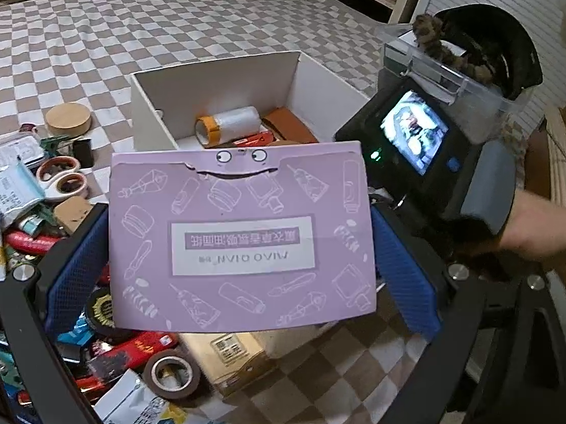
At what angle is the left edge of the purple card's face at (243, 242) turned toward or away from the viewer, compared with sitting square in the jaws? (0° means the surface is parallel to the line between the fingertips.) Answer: 0°
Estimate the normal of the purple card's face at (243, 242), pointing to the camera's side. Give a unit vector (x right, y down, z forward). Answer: [0.15, -0.10, -0.98]
